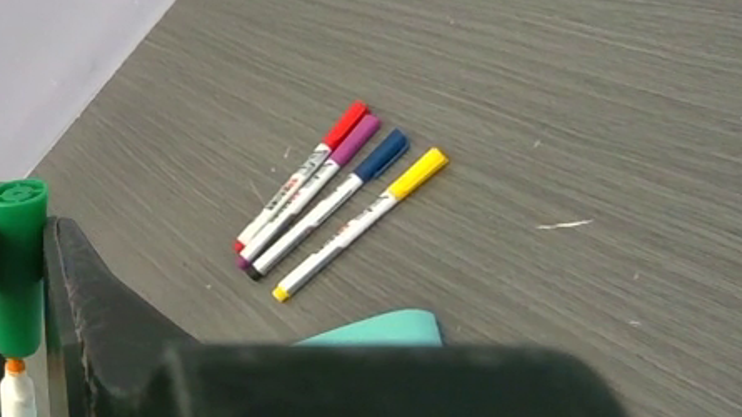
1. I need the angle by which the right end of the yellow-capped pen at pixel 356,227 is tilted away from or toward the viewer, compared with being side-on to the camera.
2° away from the viewer
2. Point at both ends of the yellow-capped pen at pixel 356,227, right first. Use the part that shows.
443,152 and 275,297
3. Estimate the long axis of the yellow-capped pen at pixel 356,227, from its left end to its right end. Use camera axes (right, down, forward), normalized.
(0.72, -0.69, 0.07)
